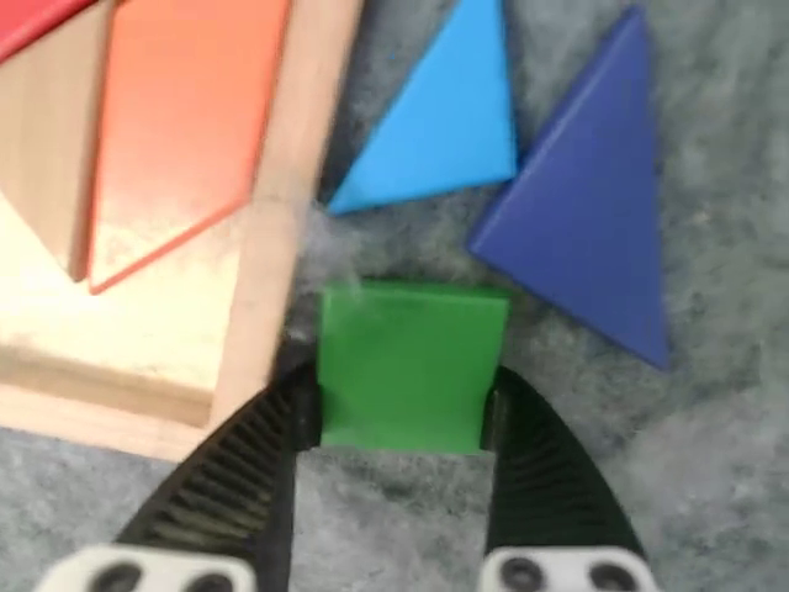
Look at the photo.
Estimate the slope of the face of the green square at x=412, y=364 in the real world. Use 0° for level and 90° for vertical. 1 deg
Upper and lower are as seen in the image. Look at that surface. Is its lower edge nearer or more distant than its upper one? more distant
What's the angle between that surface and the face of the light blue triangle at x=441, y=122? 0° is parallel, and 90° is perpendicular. 1 deg
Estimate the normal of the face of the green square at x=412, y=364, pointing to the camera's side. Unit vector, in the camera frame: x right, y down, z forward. [-0.01, 0.36, -0.93]
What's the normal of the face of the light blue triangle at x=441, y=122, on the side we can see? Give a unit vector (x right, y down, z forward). [-0.03, 0.37, -0.93]
